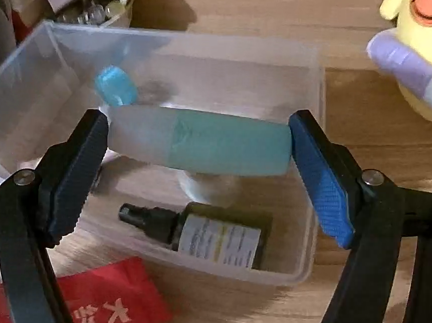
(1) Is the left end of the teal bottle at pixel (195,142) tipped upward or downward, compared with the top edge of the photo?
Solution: Up.
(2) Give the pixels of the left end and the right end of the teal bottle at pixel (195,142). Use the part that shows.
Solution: (99,122) and (293,154)
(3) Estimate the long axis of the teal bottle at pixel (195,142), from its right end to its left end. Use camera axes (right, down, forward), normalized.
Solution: (-0.99, -0.16, 0.00)
